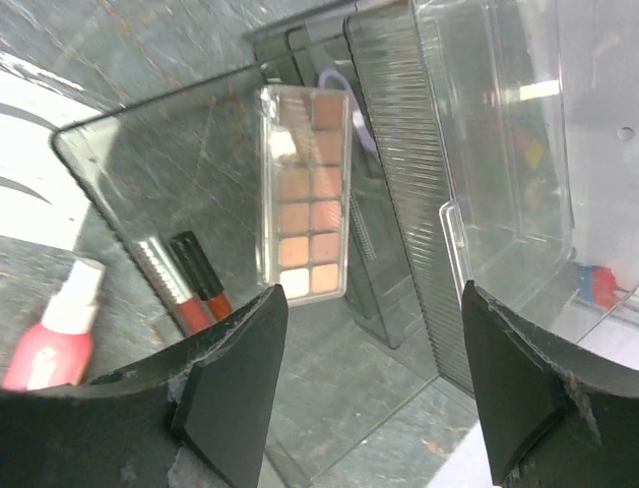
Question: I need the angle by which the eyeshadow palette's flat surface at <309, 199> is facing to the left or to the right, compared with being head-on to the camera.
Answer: Right by 25°.

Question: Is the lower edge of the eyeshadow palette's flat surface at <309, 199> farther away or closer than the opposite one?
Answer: Farther away.

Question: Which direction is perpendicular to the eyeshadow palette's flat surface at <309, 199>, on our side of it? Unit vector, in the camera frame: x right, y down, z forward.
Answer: [0.44, 0.28, -0.86]

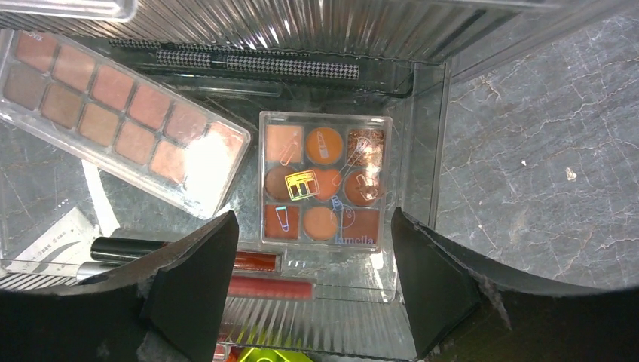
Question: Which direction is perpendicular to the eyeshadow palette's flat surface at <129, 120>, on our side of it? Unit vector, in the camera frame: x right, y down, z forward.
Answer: [-0.03, 0.18, -0.98]

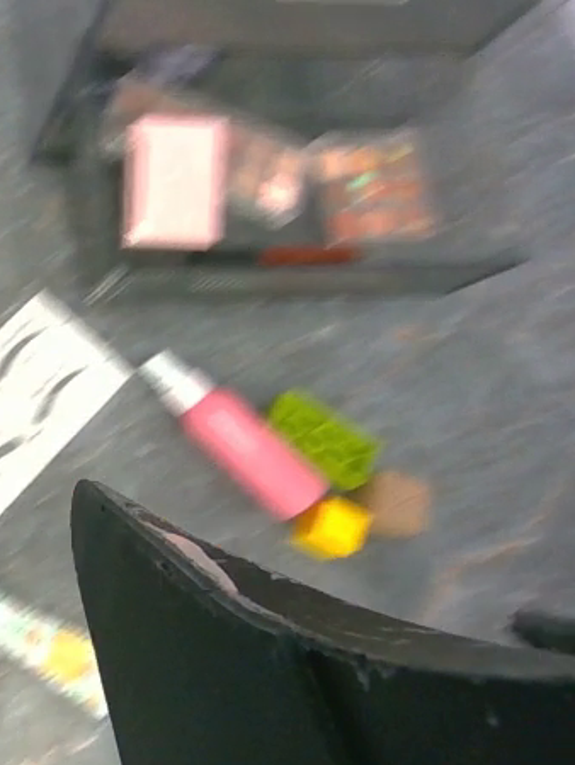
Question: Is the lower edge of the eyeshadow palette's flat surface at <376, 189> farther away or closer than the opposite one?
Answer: Closer.

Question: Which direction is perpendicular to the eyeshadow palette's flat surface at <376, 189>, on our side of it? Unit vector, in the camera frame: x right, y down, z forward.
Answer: [0.52, -0.22, -0.83]

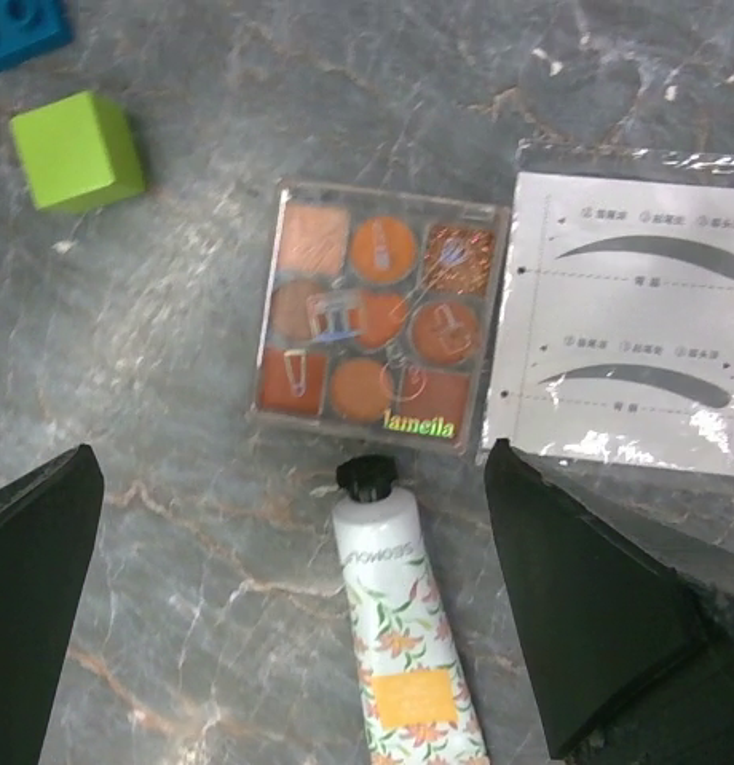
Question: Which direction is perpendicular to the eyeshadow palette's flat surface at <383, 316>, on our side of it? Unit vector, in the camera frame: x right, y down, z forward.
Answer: [-0.06, 0.15, -0.99]

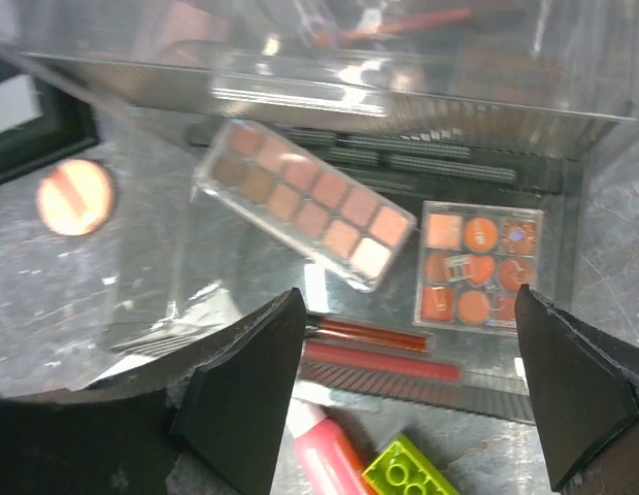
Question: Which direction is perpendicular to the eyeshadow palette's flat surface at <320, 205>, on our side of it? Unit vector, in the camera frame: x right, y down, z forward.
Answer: [-0.32, -0.05, -0.94]

